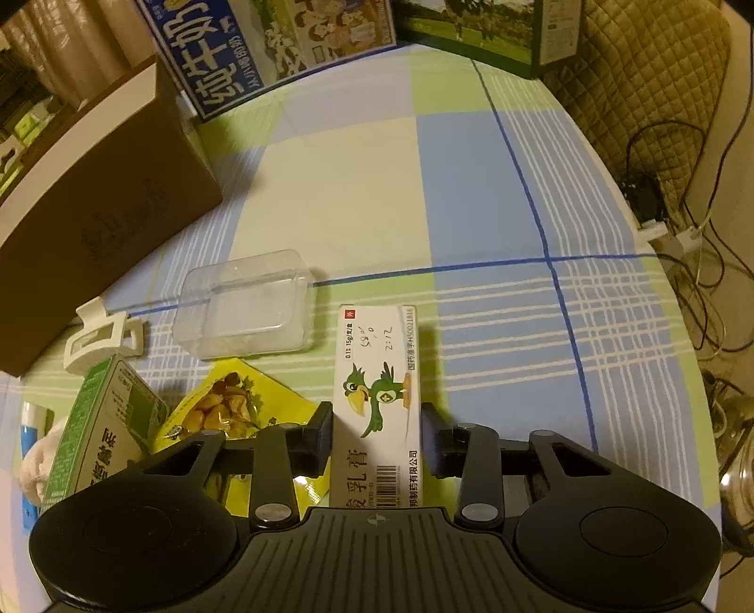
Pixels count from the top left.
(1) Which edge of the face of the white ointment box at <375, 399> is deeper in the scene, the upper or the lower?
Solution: upper
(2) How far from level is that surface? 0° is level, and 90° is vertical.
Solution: 9 degrees
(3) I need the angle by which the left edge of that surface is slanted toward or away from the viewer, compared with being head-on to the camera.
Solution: away by 1 degree
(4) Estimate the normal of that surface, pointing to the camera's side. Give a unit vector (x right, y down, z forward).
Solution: (-0.01, -0.47, -0.88)
